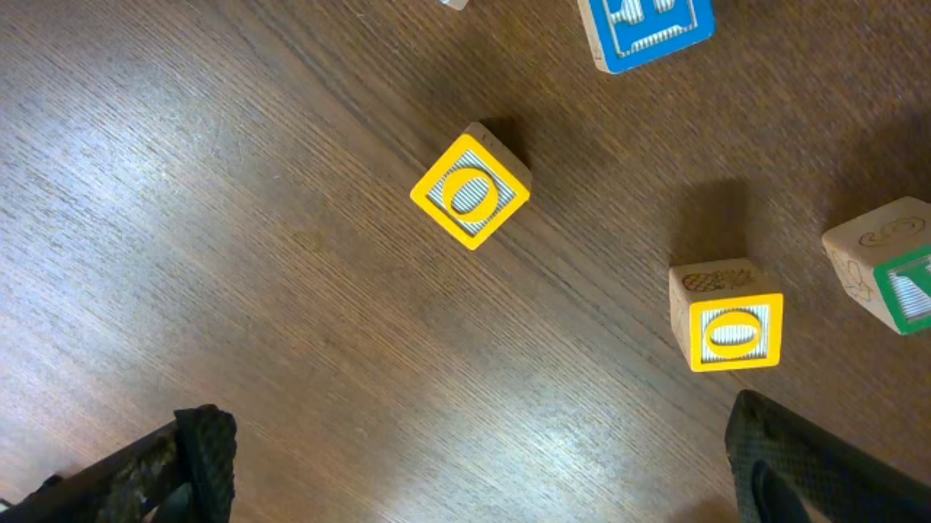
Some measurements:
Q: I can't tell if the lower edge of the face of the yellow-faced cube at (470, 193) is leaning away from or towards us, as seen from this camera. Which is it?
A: Away from us
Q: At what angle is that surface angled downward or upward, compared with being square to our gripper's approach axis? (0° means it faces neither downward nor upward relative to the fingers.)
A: Upward by 3 deg
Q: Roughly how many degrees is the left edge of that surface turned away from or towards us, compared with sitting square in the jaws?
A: Away from us by 7 deg
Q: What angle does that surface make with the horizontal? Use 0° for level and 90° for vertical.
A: 1 deg
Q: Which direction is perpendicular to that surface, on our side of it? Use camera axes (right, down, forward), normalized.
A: x=-0.12, y=0.39, z=-0.91
